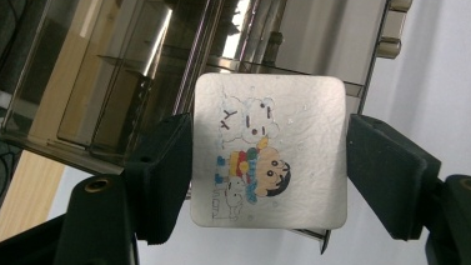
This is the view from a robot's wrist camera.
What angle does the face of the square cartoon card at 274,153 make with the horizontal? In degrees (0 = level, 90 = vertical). 16 degrees
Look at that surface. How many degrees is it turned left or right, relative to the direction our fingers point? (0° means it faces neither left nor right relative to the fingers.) left by 1 degree
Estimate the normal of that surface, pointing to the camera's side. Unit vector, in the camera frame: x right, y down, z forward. [-0.08, -0.05, -1.00]
